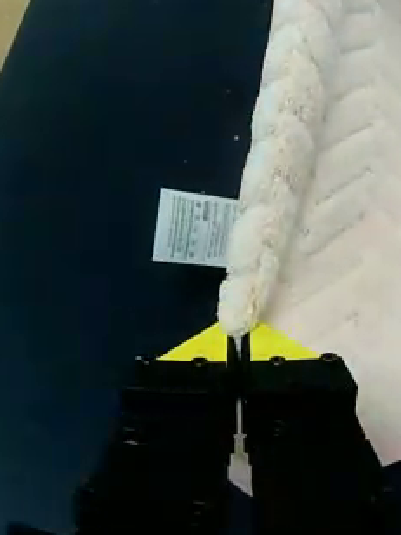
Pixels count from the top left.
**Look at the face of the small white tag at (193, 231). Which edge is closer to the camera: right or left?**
the right edge

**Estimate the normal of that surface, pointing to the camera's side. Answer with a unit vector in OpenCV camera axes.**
[-0.24, 0.08, -0.97]

